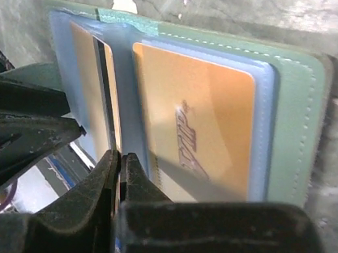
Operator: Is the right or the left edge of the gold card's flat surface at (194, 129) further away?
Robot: the left edge
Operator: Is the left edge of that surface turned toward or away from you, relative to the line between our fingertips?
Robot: away from me
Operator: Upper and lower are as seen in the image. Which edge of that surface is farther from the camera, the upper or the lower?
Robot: the lower edge
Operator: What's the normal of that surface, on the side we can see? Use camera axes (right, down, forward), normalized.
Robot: [-0.74, 0.40, -0.54]
